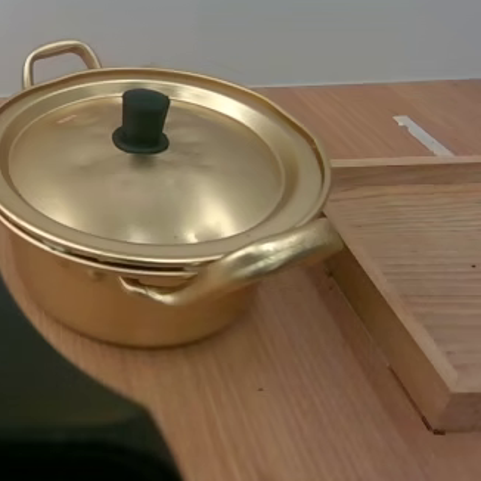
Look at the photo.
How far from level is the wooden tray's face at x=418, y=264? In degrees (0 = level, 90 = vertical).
0°
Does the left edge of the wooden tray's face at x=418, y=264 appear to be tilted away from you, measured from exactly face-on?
no
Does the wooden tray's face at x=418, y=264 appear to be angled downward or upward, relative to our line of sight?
up
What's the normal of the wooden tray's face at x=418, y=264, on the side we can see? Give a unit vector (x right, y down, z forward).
[0.17, -0.75, -0.64]
